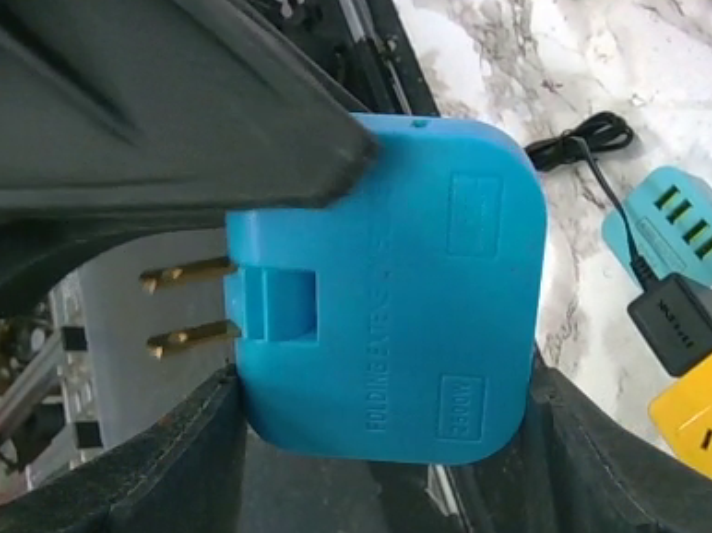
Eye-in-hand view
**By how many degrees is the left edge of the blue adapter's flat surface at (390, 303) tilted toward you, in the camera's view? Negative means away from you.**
-7

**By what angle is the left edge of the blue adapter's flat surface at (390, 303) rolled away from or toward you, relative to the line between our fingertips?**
away by 3 degrees

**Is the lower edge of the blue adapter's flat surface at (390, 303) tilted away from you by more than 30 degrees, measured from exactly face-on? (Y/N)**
N

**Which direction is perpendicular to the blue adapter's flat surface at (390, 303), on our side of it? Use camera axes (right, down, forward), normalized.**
x=-0.15, y=0.31, z=-0.94

